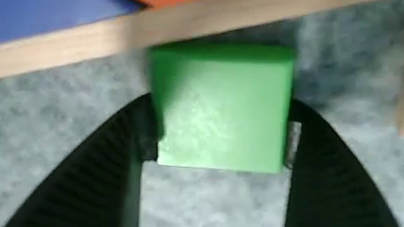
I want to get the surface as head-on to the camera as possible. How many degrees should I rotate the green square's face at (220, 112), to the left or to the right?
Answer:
turn it 10° right
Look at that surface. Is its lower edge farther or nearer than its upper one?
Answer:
farther
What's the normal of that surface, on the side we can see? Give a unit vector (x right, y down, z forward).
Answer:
[-0.18, 0.55, -0.81]
